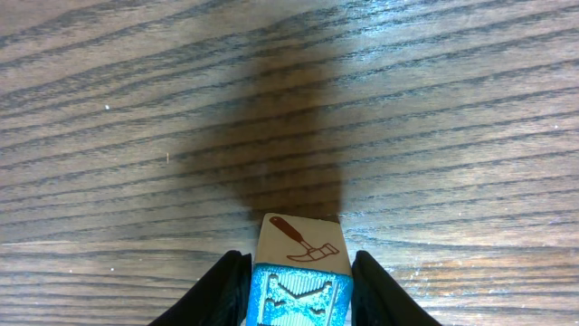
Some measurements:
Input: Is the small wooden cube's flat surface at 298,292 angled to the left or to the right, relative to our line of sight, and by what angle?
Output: 2 degrees right.
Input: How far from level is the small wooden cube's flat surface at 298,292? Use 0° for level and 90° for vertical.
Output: 11 degrees.
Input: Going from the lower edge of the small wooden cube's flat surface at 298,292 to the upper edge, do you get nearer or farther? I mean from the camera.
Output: Nearer.
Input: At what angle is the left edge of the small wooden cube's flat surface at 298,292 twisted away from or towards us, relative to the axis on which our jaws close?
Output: 0 degrees.
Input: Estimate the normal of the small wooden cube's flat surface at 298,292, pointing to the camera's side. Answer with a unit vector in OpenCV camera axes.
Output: x=0.00, y=0.14, z=-0.99
